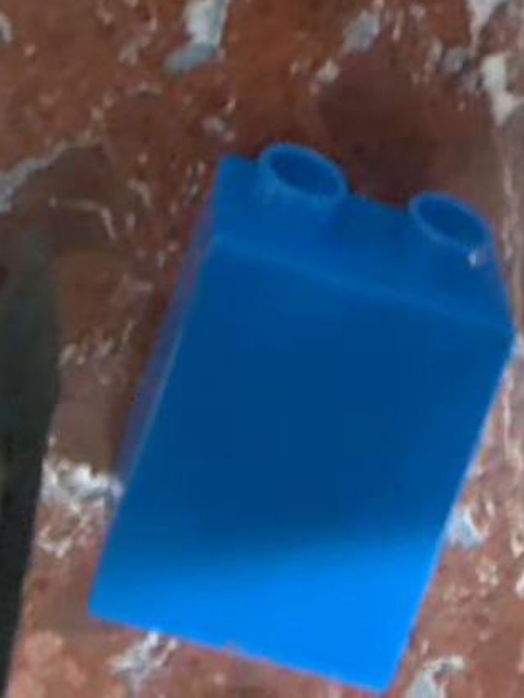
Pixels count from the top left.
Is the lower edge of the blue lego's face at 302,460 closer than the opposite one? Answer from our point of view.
no
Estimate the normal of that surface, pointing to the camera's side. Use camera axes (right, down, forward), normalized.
x=-0.01, y=0.58, z=-0.82
